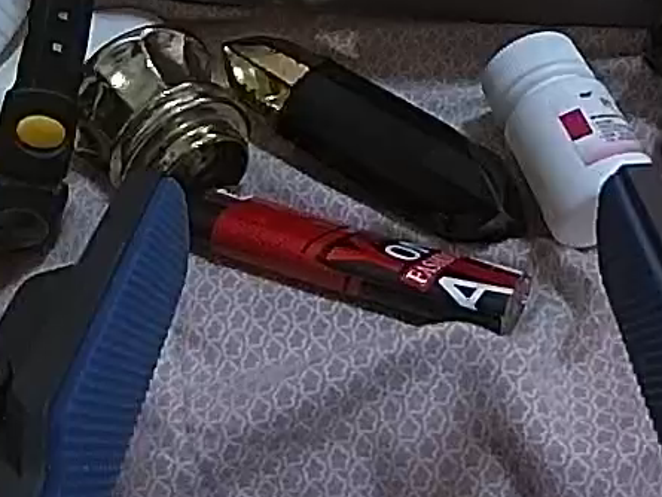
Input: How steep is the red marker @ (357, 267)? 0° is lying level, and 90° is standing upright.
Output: 3 degrees
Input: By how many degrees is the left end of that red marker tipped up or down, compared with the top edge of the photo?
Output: 16 degrees up
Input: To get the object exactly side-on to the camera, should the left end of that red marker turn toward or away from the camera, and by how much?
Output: turn it 16 degrees toward the camera
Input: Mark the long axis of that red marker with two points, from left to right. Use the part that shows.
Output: (194, 217) and (523, 309)
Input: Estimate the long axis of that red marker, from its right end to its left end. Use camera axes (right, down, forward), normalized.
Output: x=-0.92, y=-0.26, z=0.30
